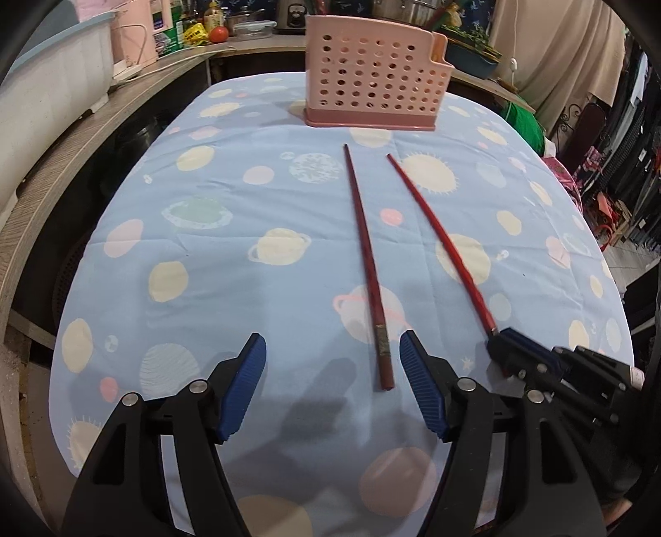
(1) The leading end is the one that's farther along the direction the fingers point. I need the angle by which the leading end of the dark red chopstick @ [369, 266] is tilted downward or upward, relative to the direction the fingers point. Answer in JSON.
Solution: {"direction": "up", "degrees": 43}
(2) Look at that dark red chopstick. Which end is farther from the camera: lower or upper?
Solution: upper
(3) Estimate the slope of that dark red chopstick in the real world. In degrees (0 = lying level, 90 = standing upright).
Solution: 1°
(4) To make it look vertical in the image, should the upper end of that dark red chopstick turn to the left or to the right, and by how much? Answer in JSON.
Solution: {"turn": "right", "degrees": 10}
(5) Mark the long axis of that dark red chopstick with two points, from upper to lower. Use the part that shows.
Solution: [345, 144] and [388, 390]
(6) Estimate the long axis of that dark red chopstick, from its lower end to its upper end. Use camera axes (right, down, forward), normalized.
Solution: [-0.07, -0.85, 0.51]
